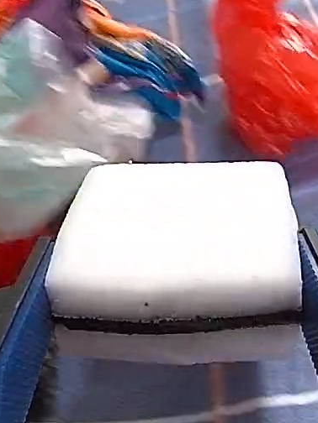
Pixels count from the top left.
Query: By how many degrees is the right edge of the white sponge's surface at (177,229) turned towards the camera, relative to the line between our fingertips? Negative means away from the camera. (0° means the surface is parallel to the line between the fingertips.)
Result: 4
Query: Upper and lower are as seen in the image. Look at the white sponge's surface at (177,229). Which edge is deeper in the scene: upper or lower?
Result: upper
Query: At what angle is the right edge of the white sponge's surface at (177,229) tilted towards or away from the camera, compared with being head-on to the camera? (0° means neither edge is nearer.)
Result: towards by 5 degrees
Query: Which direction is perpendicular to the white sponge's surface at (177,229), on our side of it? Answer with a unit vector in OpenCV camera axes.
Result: (-0.08, -0.77, -0.64)
